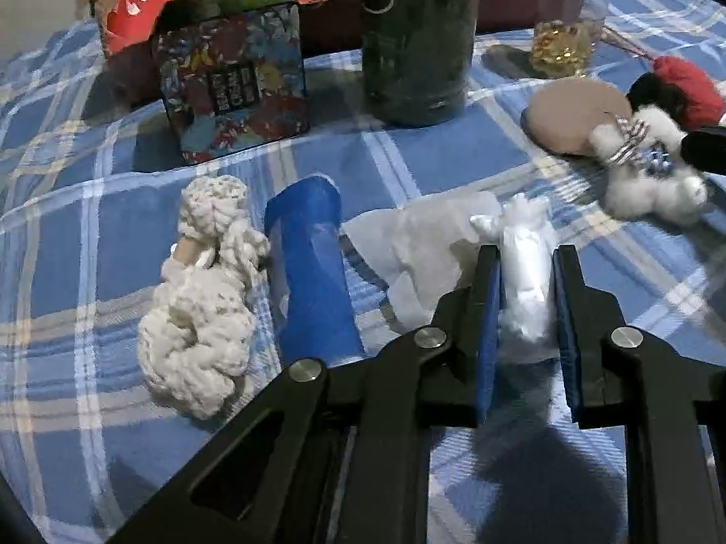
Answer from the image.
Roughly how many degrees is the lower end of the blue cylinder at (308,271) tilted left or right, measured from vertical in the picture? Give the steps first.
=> Ends: lower (319,367); upper (305,174)
Result: 4 deg right
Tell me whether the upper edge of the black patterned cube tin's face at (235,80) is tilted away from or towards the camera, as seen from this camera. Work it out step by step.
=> Normal (right, down, forward): (0.38, 0.75, -0.54)
Result: Towards
